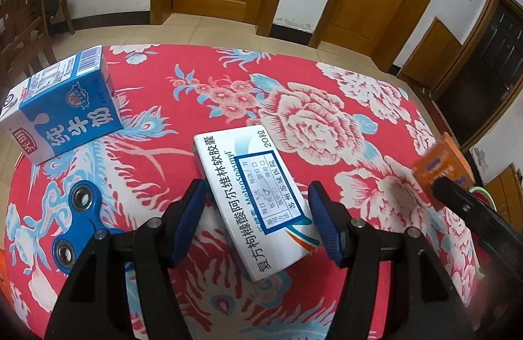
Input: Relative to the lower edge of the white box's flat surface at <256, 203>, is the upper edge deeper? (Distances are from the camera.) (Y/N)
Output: Y
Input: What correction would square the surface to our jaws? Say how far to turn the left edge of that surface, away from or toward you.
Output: Turn it 17 degrees away from me
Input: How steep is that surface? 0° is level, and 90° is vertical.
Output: 5 degrees
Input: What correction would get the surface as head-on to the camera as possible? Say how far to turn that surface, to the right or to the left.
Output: Turn it 18 degrees to the left
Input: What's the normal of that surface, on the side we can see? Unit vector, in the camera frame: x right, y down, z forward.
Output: x=0.32, y=-0.43, z=-0.84
